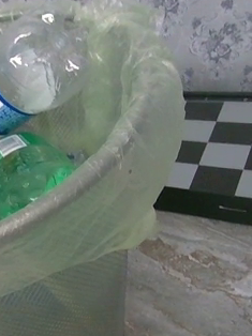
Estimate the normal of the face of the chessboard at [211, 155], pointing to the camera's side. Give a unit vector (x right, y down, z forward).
(-0.04, -0.75, -0.67)

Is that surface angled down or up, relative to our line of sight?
up

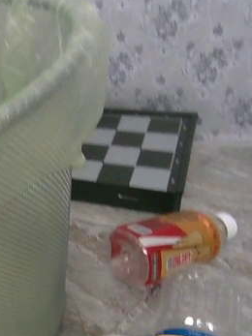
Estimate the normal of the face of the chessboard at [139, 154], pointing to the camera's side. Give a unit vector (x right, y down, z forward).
(0.05, -0.79, -0.61)

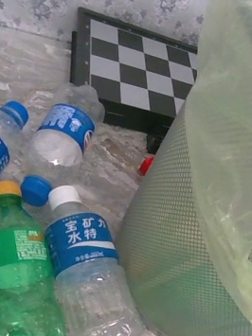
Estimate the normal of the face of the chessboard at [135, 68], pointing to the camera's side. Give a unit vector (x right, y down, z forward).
(0.34, -0.59, -0.73)

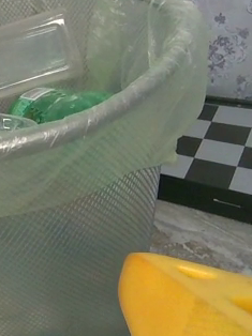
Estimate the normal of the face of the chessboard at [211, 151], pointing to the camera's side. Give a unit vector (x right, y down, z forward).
(0.02, -0.77, -0.64)

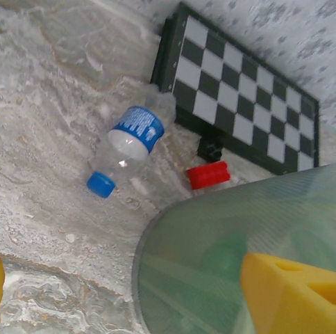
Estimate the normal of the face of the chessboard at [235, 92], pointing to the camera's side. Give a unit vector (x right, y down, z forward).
(0.58, -0.19, -0.79)

